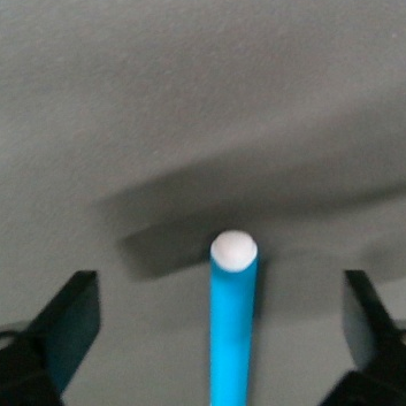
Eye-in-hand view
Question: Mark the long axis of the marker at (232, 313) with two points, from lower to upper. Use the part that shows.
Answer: (228, 405) and (235, 231)

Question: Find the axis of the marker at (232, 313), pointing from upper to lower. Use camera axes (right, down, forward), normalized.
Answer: [0.01, 0.77, 0.63]

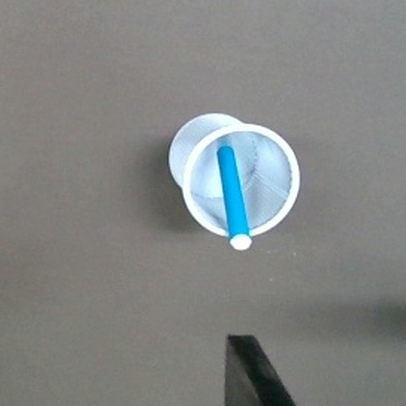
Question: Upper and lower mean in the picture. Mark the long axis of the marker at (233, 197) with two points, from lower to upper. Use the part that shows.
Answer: (242, 250) and (224, 145)

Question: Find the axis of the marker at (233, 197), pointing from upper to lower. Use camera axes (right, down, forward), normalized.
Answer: [0.10, 0.81, -0.58]

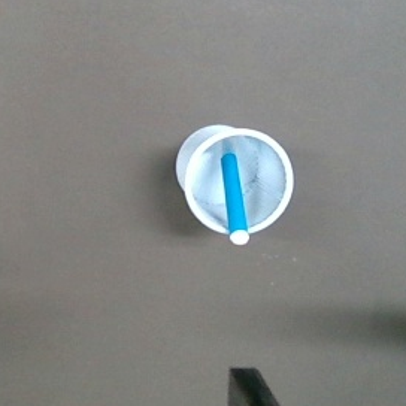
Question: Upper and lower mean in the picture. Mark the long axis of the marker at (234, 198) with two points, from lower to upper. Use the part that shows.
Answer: (240, 244) and (227, 153)

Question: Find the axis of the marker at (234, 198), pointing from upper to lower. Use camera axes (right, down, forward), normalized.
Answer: [0.06, 0.71, -0.70]

